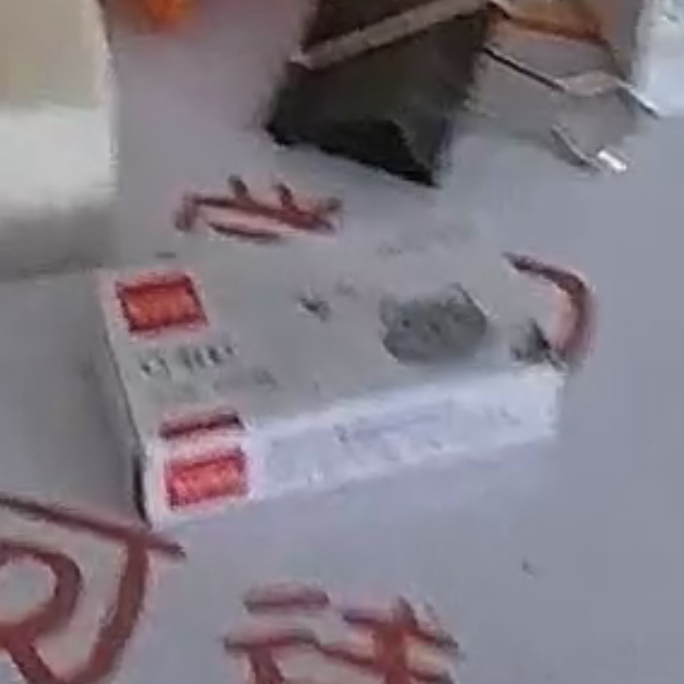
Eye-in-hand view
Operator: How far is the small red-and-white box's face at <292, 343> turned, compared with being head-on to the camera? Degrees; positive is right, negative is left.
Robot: 3
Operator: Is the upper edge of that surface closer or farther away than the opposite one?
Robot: Farther away
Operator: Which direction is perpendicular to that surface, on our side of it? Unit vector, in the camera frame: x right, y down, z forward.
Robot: [0.06, -0.64, -0.77]
